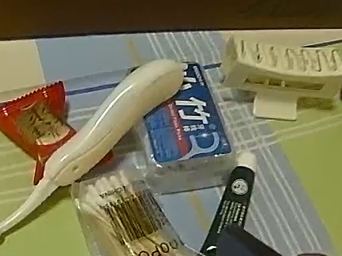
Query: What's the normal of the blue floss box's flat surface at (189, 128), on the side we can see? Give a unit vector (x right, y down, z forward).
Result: x=0.15, y=-0.59, z=-0.79
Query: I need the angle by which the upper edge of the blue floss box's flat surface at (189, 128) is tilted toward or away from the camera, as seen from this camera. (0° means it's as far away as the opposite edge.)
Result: Away by 37°.
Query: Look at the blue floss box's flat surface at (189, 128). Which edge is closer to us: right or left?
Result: Left.
